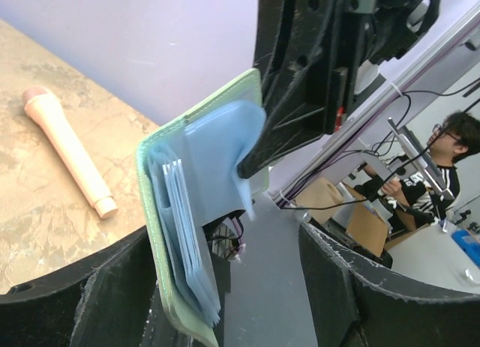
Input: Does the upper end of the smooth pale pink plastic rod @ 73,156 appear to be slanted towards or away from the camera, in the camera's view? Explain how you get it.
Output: Ends: upper 30,87; lower 111,216
Axis, lower to upper (right, down, forward): [-0.59, -0.78, 0.22]
Result: away
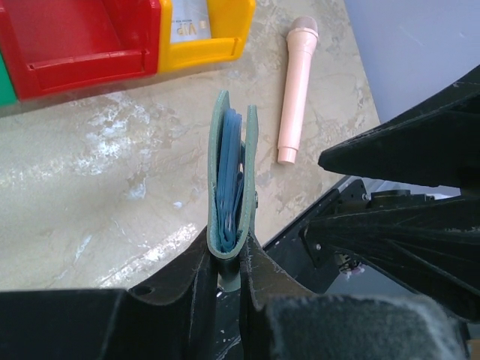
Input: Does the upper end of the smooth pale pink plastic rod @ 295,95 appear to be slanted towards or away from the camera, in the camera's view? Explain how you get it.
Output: Ends: upper 306,16; lower 286,163
Axis, lower to upper (right, down, forward): [0.16, -0.97, 0.17]
Result: away
